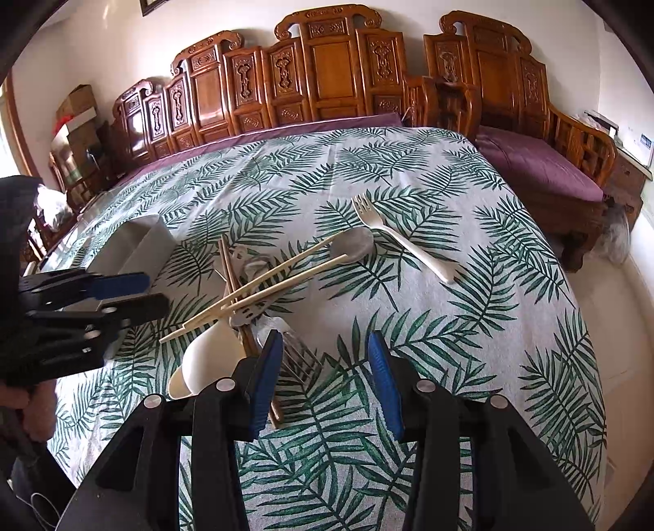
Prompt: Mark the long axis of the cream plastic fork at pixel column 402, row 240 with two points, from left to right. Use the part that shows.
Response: column 349, row 202 and column 454, row 281

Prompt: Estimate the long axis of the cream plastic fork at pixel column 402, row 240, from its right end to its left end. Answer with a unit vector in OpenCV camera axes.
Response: x=-0.50, y=-0.56, z=0.66

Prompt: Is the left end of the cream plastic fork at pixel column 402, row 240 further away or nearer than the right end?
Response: Further away.

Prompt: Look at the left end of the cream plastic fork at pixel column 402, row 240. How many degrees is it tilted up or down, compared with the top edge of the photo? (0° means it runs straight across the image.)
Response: 37° up.

